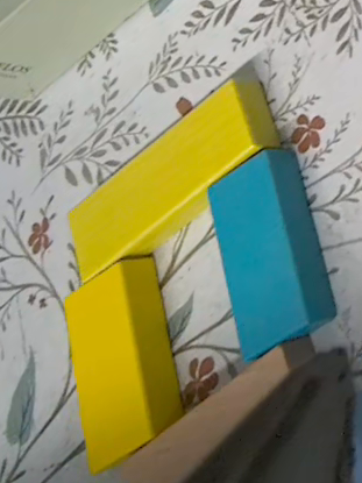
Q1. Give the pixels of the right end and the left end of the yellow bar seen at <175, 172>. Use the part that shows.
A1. <266, 92> and <70, 265>

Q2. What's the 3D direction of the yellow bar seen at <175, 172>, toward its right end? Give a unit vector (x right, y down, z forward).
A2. (0.58, -0.50, -0.64)

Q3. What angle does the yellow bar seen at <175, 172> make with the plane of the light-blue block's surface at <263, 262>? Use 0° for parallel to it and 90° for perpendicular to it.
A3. 1°

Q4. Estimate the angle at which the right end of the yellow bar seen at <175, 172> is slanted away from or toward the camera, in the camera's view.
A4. 39° toward

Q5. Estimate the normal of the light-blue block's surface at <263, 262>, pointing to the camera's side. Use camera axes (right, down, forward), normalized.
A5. (-0.75, 0.01, -0.66)

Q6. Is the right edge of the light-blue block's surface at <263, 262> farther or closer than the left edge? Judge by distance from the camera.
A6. closer

